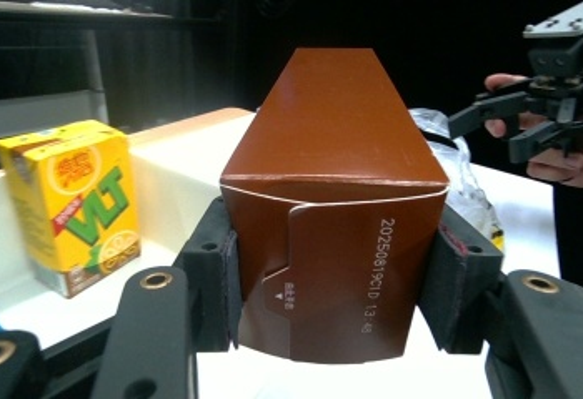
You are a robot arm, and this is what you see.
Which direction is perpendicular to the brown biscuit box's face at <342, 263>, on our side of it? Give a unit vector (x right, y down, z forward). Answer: x=0.00, y=0.43, z=-0.90
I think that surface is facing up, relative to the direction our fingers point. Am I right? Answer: No.
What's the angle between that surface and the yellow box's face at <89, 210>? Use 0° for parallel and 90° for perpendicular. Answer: 60°.
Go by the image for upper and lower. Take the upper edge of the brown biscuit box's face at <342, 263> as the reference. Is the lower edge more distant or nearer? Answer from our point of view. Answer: More distant.
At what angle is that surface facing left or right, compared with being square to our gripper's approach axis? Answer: 0°.
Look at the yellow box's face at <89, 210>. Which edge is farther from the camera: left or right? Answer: Right.
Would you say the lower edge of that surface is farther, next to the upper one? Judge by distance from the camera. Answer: Yes.
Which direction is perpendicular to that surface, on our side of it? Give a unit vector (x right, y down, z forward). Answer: x=0.86, y=0.31, z=-0.40
